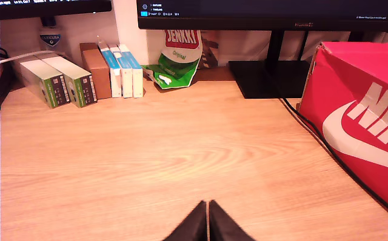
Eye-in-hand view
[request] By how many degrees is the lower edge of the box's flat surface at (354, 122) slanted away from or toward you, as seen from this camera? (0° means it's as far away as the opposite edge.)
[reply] toward me by 4 degrees
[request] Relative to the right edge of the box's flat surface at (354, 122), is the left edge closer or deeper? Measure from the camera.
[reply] deeper
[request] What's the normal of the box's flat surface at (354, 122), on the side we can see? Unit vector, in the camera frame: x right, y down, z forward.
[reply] [-0.96, -0.03, -0.26]
